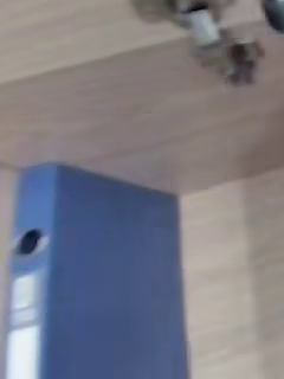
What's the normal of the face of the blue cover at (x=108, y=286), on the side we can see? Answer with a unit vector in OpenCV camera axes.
[0.81, -0.18, -0.56]
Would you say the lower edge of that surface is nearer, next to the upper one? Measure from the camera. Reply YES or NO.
YES
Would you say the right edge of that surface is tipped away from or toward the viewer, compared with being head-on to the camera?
away
